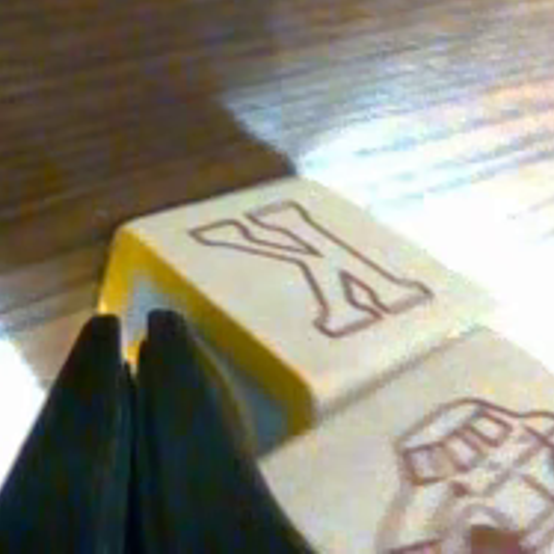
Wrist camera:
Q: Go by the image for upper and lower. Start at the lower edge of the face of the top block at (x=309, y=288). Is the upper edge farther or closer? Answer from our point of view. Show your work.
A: Normal (right, down, forward): x=0.27, y=-0.76, z=-0.59
Result: farther
